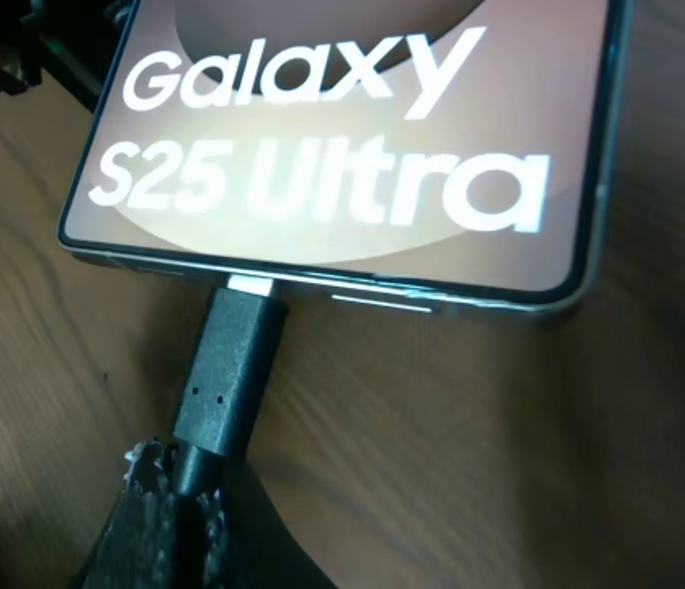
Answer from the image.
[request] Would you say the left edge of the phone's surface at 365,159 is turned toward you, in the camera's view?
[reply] no
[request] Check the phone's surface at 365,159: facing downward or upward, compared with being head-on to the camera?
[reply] up
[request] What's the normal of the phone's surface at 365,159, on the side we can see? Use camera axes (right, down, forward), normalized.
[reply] [-0.20, -0.29, -0.93]
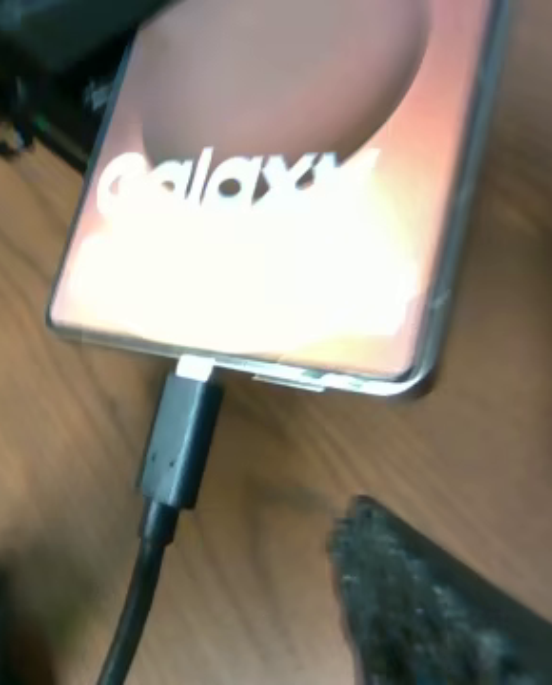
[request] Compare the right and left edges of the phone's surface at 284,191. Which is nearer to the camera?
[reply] right
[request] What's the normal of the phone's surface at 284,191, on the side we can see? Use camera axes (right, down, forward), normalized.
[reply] [-0.40, -0.28, -0.87]
